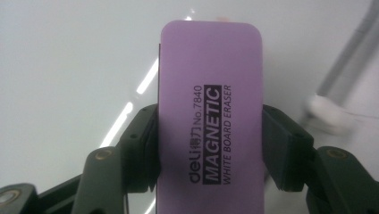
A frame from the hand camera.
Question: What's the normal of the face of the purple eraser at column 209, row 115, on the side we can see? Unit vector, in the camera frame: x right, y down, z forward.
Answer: x=0.02, y=-0.05, z=-1.00

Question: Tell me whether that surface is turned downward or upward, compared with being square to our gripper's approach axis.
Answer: upward

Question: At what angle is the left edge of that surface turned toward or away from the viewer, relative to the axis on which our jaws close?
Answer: 1° toward the viewer

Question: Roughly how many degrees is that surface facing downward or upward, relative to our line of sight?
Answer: 0°

